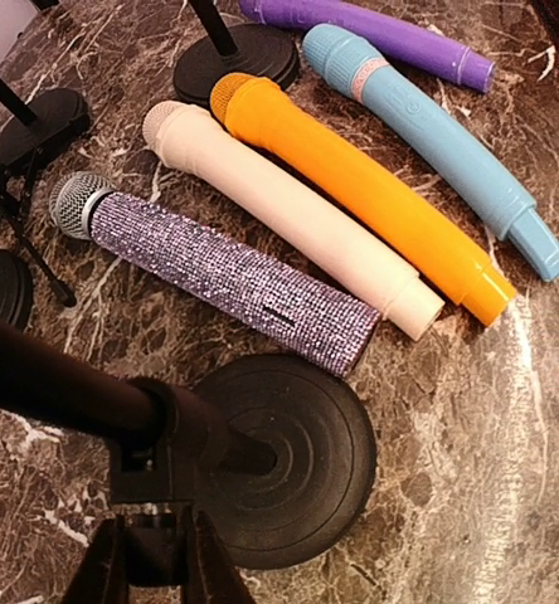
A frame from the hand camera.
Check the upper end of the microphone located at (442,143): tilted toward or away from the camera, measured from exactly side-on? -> Away.
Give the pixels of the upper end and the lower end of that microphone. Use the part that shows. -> (310,29) and (551,281)
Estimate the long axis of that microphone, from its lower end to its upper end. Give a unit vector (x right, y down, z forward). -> [-0.48, -0.81, 0.33]
